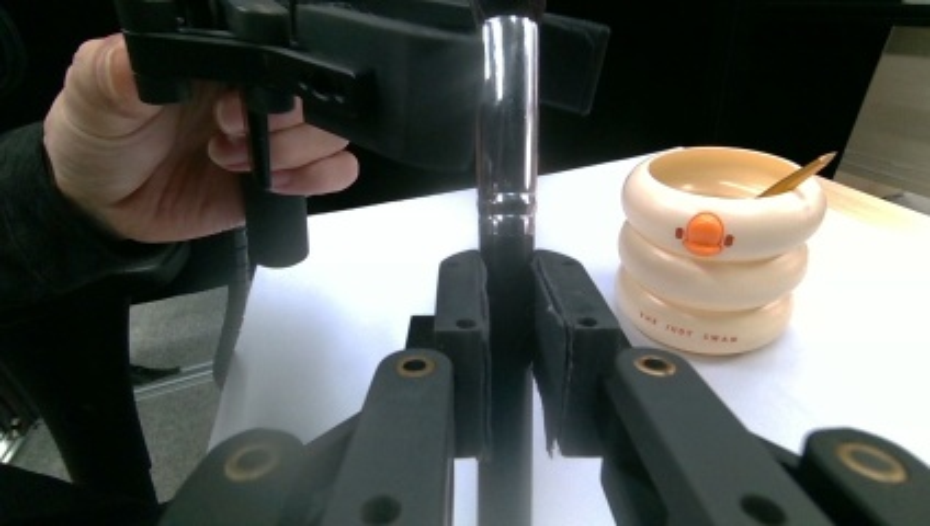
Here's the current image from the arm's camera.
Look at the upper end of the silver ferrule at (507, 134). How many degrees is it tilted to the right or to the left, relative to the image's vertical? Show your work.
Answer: Ends: upper (512, 16); lower (503, 240)
Result: Right by 2 deg.
